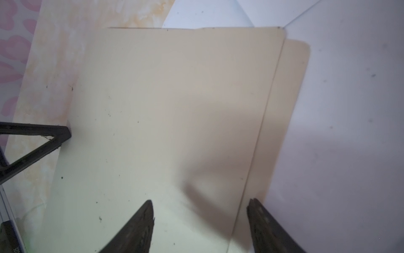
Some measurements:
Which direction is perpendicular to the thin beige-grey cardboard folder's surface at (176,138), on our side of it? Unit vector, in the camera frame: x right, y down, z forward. [-0.40, -0.06, -0.91]
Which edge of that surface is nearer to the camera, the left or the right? right
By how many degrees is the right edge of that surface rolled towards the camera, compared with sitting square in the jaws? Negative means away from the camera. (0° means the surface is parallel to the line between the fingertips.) 25
